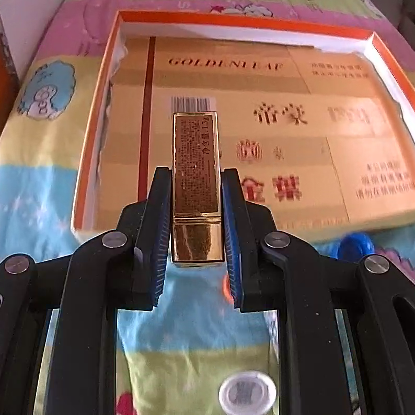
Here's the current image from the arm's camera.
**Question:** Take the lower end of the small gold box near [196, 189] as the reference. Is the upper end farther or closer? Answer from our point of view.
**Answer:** Farther

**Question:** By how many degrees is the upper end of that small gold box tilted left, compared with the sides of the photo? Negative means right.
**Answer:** 0

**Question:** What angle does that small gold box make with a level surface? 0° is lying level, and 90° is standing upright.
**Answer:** 9°

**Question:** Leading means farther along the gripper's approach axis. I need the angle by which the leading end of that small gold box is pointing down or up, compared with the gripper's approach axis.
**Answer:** 38° up

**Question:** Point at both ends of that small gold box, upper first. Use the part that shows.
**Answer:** [196, 112] and [197, 265]

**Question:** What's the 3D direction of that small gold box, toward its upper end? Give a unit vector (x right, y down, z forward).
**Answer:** (-0.02, -0.96, 0.29)

